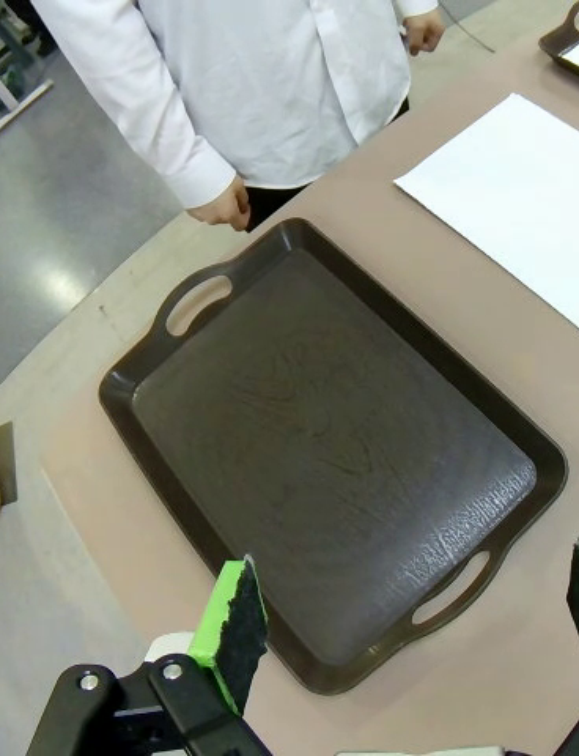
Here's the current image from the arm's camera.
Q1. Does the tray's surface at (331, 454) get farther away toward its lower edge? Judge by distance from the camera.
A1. no

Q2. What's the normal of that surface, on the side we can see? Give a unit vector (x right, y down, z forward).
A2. [-0.29, -0.36, -0.89]

